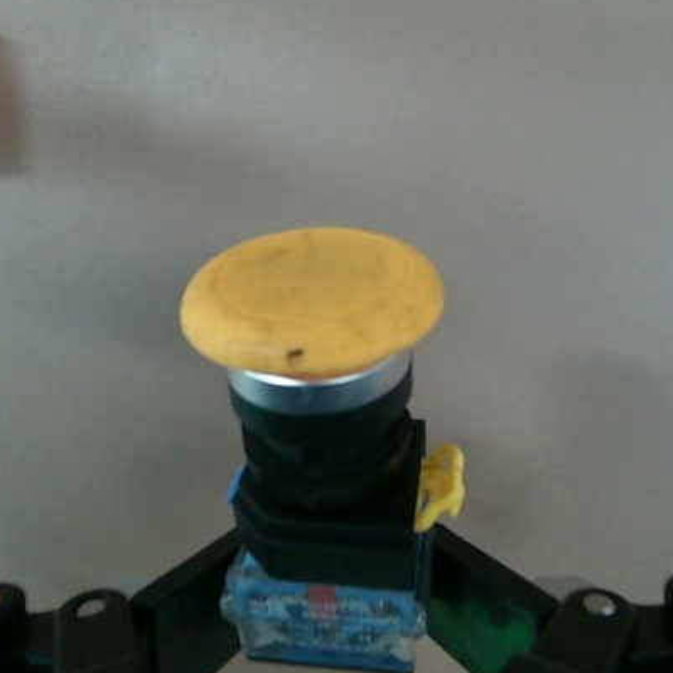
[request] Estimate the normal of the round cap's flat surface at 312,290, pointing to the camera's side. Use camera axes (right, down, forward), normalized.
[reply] [-0.06, -0.78, -0.63]
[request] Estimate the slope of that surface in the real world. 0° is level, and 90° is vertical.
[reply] 56°
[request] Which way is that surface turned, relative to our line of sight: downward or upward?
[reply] up
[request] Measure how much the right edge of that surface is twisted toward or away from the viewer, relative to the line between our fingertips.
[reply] 0°
